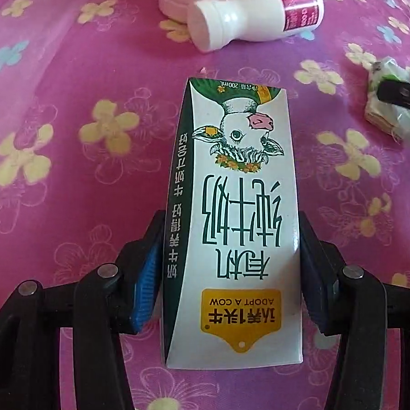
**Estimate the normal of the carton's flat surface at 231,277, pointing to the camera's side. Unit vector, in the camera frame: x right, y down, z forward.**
(0.07, -0.23, -0.97)

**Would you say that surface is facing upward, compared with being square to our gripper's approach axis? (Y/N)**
Y

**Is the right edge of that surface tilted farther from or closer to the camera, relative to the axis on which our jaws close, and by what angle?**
farther from the camera by 8°

